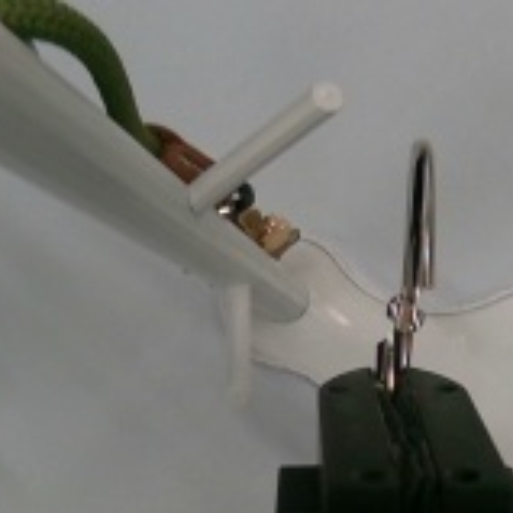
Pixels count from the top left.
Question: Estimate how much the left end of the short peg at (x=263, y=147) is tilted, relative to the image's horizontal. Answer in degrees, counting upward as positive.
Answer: -38

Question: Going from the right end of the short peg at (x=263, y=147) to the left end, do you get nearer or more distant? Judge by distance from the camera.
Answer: more distant

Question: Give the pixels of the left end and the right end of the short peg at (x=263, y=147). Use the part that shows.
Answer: (x=190, y=204) and (x=339, y=88)

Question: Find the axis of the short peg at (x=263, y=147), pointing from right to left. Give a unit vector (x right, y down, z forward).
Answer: x=-0.61, y=0.37, z=0.71

